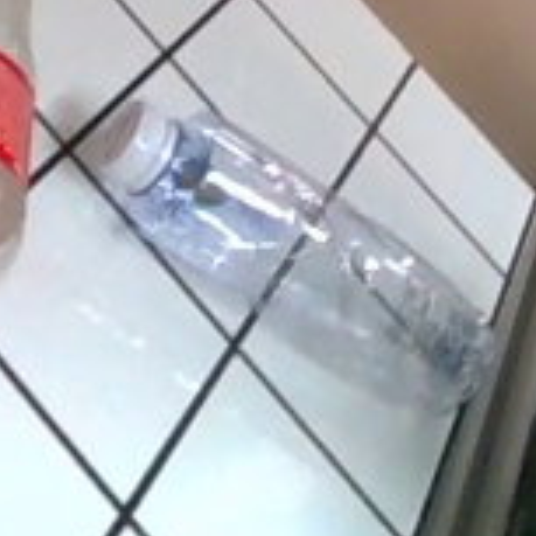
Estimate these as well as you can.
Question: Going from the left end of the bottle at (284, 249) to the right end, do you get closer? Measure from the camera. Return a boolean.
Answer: False

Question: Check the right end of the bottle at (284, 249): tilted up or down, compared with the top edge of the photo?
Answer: Down.

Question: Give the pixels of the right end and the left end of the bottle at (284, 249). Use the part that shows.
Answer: (481, 385) and (102, 124)

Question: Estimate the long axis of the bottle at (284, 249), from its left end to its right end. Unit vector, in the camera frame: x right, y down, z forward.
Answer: [0.73, 0.47, 0.50]

